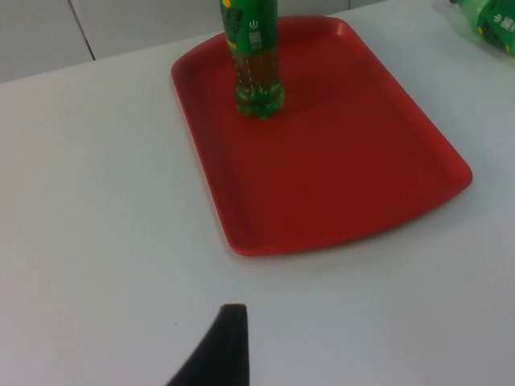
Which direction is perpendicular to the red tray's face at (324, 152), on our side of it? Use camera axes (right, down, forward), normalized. (-0.09, -0.65, -0.76)
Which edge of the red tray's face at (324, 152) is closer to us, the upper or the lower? Lower.
